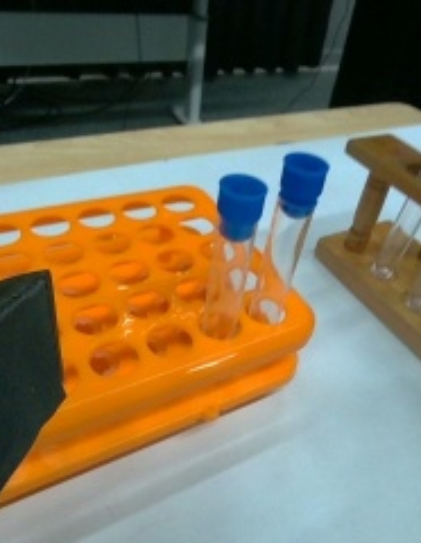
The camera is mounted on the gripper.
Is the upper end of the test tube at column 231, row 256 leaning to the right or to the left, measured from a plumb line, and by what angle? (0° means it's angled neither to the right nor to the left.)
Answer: 0°
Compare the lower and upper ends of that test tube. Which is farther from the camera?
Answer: Lower
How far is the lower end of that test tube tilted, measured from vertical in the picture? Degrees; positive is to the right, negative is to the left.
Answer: -9
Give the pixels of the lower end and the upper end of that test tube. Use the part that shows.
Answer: column 217, row 338 and column 244, row 174
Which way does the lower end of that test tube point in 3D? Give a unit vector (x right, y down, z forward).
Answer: (-0.10, 0.75, 0.65)
